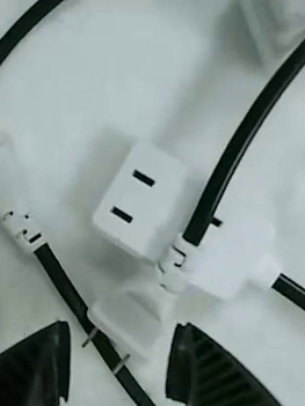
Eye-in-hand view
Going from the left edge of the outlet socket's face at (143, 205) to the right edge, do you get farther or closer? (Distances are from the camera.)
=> Closer.
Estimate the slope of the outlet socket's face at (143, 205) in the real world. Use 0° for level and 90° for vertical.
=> 3 degrees.
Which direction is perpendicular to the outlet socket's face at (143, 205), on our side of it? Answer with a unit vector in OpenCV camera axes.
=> [-0.14, -0.03, -0.99]
